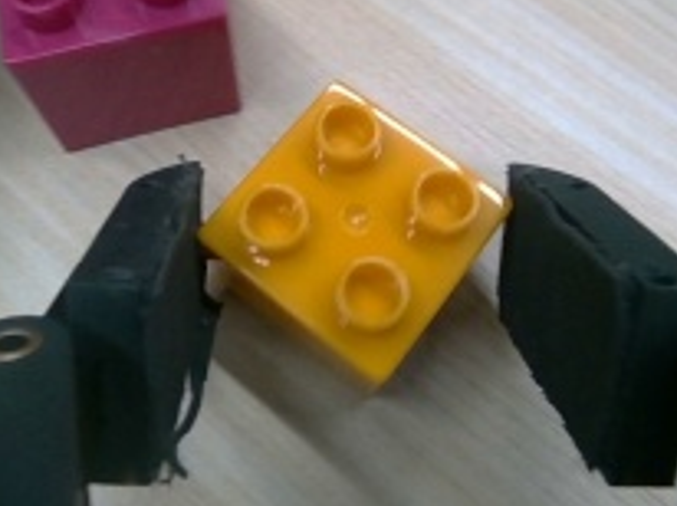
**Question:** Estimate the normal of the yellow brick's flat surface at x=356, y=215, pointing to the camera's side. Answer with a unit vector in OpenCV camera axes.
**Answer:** x=0.03, y=-0.22, z=-0.98

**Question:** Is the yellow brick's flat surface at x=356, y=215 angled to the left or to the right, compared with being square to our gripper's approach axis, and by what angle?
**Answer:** 3° left

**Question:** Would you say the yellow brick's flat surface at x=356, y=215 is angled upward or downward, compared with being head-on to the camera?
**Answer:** Up

